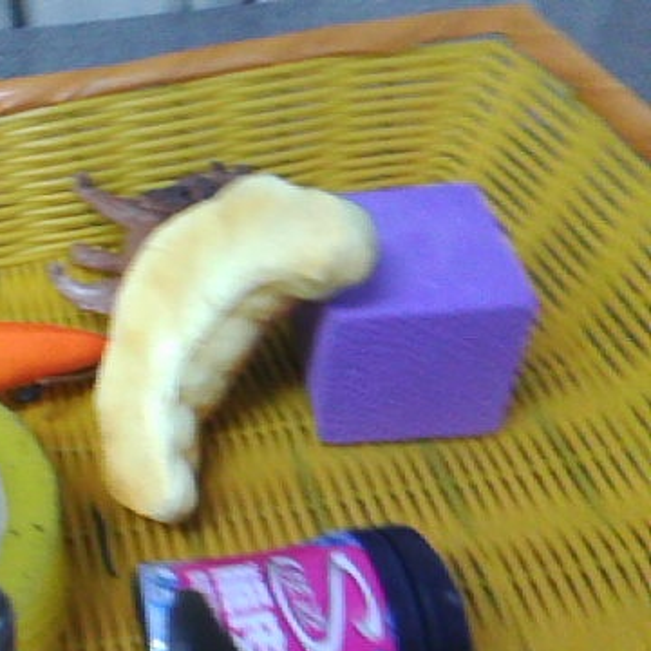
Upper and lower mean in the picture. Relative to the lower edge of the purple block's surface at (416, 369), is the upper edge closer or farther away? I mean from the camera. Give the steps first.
Normal (right, down, forward): x=0.18, y=0.66, z=-0.73
Result: Closer.
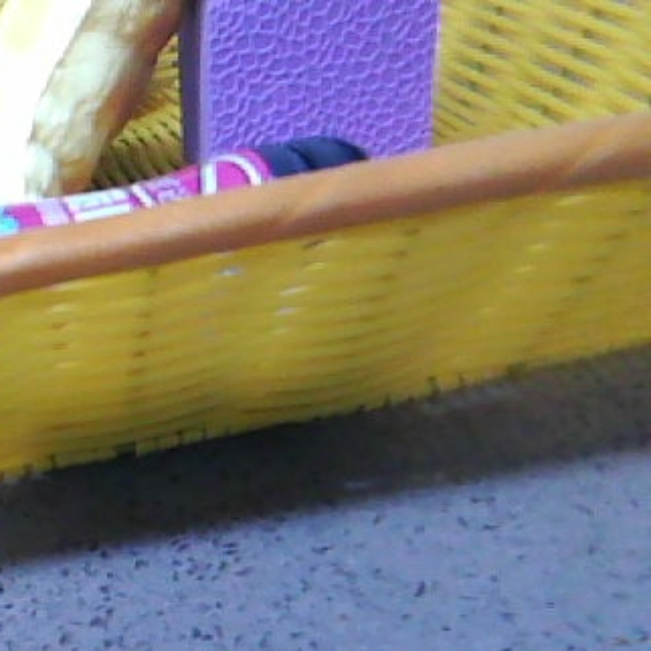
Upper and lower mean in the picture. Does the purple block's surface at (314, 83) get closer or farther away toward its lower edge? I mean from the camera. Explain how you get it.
Normal (right, down, forward): x=0.27, y=0.49, z=-0.83
Result: Farther away.
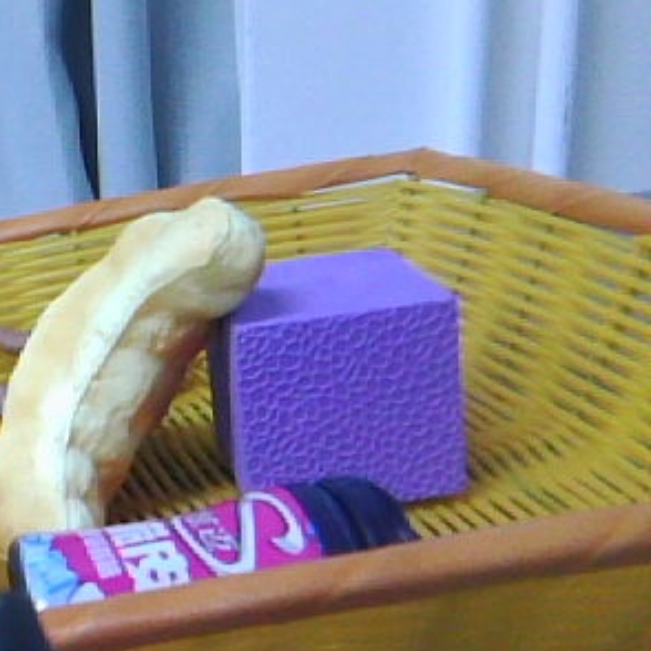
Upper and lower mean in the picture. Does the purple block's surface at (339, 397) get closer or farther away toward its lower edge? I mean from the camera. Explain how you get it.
Normal (right, down, forward): x=0.26, y=0.28, z=-0.92
Result: Farther away.
